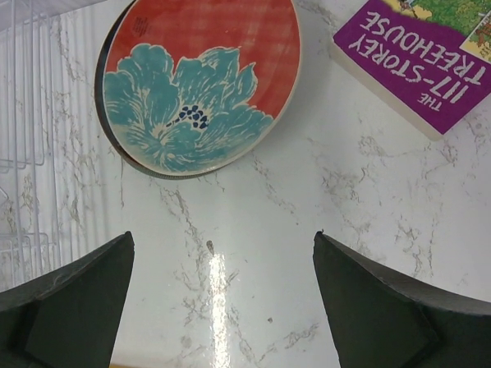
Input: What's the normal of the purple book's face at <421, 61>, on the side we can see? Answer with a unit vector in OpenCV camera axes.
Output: (-0.24, -0.10, -0.97)
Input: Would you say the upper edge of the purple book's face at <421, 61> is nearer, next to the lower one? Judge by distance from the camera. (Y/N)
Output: N
